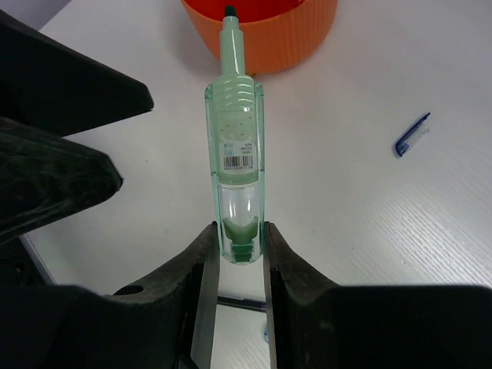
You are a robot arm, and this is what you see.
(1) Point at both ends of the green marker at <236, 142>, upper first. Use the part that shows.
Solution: <228, 6> and <244, 264>
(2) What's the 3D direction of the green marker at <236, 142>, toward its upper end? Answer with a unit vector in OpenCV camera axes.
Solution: [-0.06, -1.00, -0.04]
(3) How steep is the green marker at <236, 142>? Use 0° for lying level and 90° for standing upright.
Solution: 15 degrees.
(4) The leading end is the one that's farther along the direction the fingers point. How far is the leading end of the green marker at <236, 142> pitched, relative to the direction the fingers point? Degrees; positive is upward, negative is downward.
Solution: 43
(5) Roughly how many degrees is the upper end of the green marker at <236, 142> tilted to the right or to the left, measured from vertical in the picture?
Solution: Left by 3 degrees.
